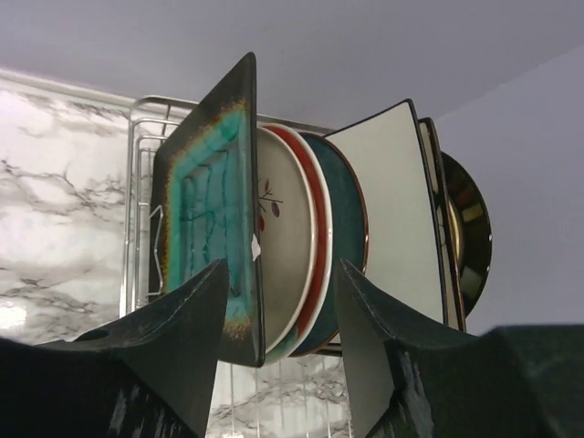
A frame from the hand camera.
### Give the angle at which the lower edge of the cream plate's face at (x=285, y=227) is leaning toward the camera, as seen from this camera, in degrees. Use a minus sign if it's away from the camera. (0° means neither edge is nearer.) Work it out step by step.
Normal (right, down, forward): (-0.74, -0.09, -0.67)
Result: 7

